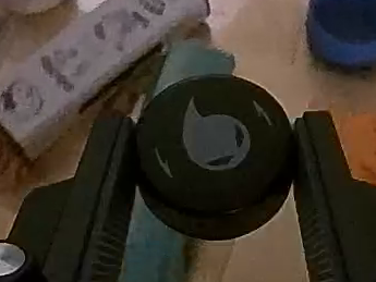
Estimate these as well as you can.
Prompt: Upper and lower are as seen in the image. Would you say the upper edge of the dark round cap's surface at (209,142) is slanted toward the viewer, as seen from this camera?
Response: no

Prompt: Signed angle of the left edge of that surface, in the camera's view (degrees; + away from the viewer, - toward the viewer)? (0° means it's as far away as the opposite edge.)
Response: 4

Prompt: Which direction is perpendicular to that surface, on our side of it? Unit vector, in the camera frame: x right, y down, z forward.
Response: x=-0.09, y=-0.43, z=-0.90

